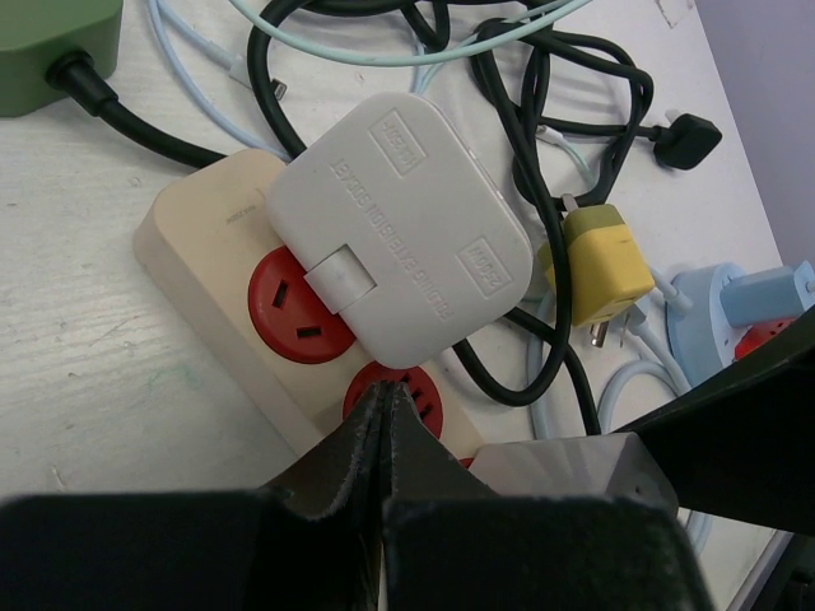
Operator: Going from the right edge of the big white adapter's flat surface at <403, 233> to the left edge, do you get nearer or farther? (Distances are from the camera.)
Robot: Farther.
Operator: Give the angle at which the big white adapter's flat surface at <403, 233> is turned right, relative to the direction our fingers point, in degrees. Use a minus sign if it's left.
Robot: -15
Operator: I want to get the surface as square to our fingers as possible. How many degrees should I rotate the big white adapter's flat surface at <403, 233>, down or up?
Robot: Turn it down by 31°.
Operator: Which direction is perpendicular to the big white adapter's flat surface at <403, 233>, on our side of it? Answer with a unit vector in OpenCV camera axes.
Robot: [-0.22, 0.28, -0.93]
